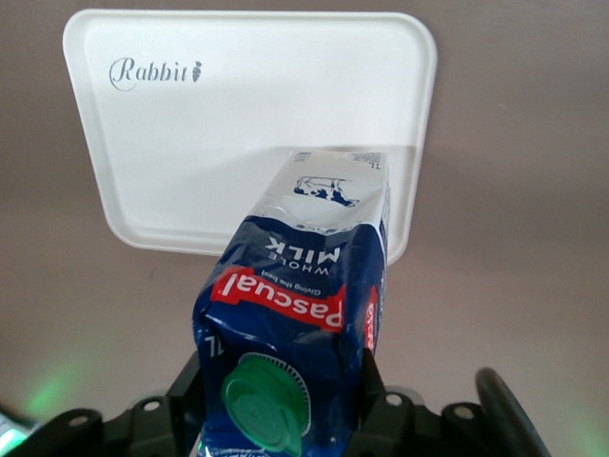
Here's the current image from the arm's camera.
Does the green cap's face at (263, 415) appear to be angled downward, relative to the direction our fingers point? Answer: yep
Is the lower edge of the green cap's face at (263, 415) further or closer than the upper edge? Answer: further
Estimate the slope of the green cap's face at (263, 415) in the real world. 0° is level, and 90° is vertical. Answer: 13°
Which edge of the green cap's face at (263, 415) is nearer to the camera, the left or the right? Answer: the right edge
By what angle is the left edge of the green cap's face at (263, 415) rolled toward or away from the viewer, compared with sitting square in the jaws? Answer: 17° away from the viewer
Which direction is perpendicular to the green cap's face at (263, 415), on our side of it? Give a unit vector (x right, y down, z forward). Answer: (-0.28, 0.29, -0.91)
